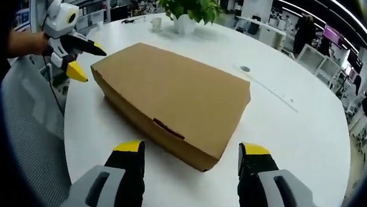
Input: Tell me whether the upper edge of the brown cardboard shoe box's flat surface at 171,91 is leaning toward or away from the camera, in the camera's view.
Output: Away.
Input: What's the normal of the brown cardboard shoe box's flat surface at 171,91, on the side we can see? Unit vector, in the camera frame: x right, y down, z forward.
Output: [0.00, -0.66, -0.75]
